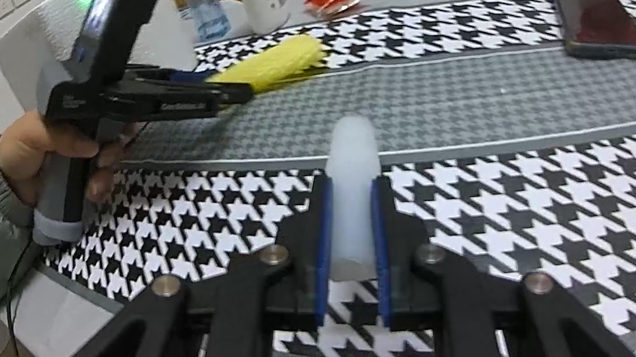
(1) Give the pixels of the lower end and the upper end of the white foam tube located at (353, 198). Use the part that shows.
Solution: (350, 281) and (356, 115)
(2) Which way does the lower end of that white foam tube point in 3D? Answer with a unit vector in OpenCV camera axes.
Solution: x=-0.10, y=0.72, z=-0.69
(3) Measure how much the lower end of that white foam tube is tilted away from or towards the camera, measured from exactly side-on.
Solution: Towards the camera by 44°
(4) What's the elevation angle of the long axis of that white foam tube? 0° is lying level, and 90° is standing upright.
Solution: 2°
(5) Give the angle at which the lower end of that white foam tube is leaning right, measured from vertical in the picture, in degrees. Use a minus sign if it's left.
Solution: -2
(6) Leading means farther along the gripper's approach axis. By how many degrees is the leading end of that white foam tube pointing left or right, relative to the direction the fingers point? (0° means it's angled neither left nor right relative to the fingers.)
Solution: Right by 2°
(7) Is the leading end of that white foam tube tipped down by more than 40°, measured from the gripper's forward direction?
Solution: No
